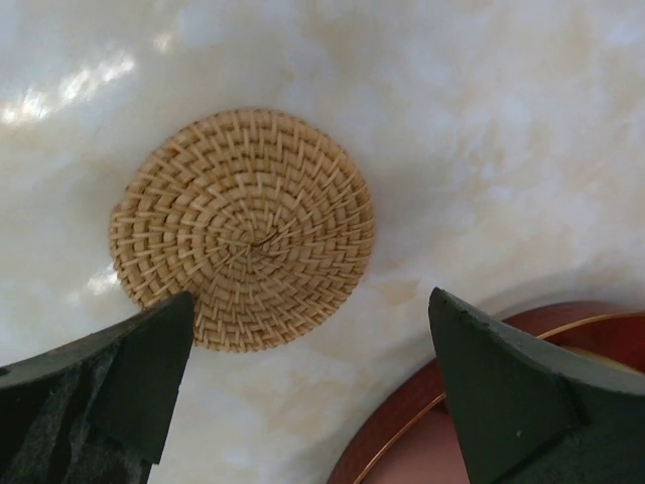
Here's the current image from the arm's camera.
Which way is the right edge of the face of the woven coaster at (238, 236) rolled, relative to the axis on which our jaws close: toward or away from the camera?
Away from the camera
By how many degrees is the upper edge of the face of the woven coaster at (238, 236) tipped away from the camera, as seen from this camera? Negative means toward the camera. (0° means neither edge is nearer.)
-19
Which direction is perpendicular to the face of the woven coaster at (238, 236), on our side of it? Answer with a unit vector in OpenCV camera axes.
[0.27, 0.34, -0.90]
